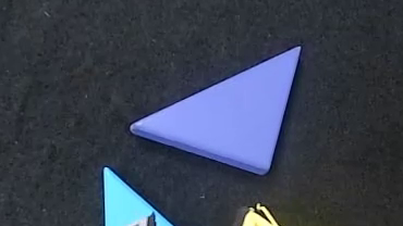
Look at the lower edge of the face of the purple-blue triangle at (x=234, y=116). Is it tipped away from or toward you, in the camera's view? toward
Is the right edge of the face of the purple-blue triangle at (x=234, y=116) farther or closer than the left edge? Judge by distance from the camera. farther
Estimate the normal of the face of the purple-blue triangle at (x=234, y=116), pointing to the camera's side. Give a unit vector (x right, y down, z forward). [0.11, -0.33, -0.94]
